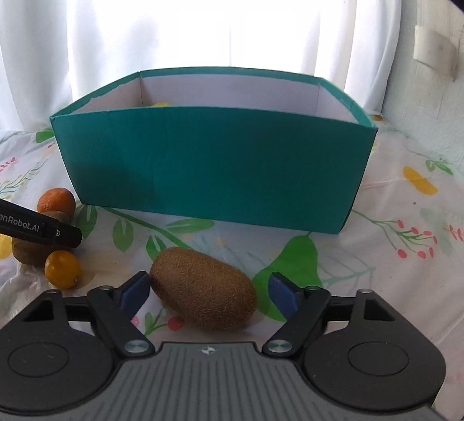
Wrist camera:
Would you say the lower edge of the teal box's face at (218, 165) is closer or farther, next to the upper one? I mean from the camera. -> farther
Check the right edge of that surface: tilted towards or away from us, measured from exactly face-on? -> towards
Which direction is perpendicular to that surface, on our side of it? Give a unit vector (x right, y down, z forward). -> x=-0.12, y=0.67, z=-0.73
